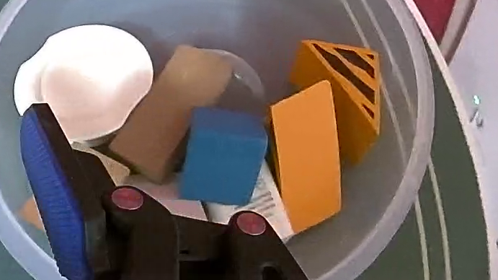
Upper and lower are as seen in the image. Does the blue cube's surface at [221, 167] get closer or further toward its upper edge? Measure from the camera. Closer
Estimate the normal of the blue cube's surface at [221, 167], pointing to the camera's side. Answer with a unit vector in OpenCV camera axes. (0.17, 0.36, -0.92)
